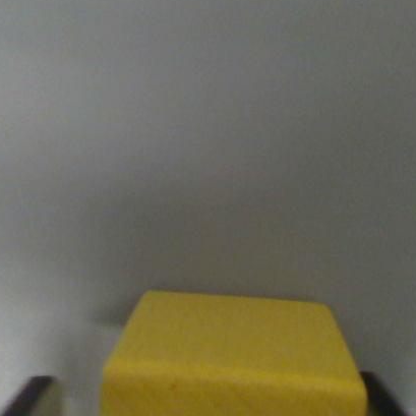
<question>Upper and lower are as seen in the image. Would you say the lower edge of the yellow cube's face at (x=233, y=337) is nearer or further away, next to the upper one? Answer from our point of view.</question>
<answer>Nearer.</answer>
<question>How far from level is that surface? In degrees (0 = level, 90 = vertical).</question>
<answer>90 degrees.</answer>
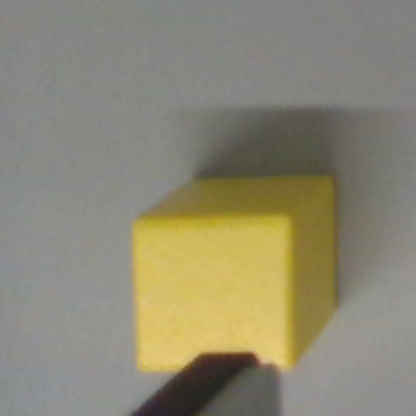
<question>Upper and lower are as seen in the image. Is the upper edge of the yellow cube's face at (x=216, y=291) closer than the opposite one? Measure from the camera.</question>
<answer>Yep.</answer>
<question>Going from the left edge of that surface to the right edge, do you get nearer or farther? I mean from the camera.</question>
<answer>Nearer.</answer>
